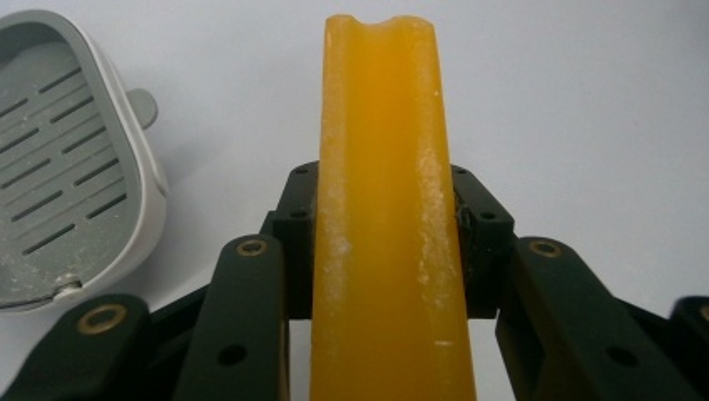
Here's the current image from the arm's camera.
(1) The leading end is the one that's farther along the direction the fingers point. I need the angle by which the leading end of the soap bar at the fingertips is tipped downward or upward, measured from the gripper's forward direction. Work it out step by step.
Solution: Ends: upper <377, 12>; lower <394, 400>
Axis, lower to upper (right, down, forward): [-0.01, -0.92, 0.39]
Fingers: [0.00, -0.30, 0.95]
Result: 50 deg upward
